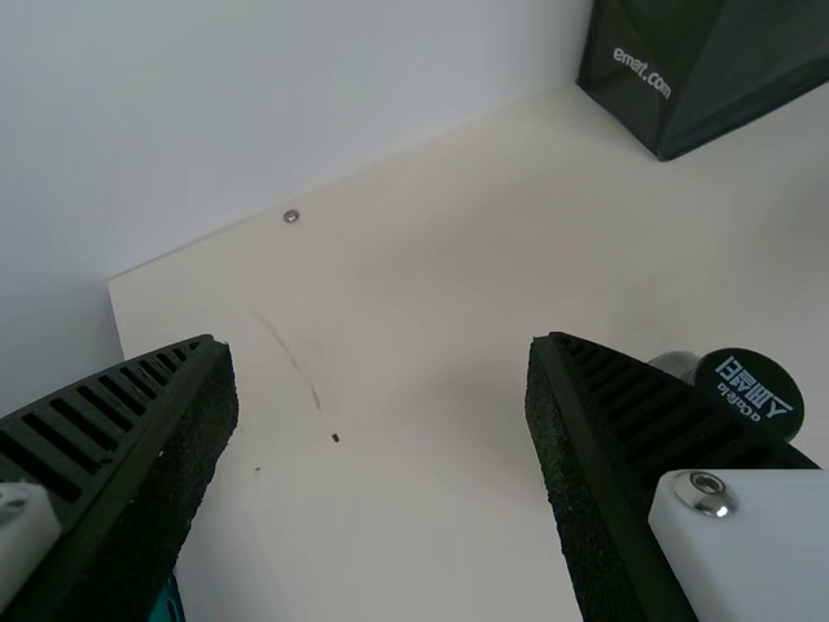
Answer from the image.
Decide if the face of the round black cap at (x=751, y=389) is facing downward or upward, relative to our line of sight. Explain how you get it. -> Normal (right, down, forward): (-0.08, -0.45, -0.89)
Result: Up
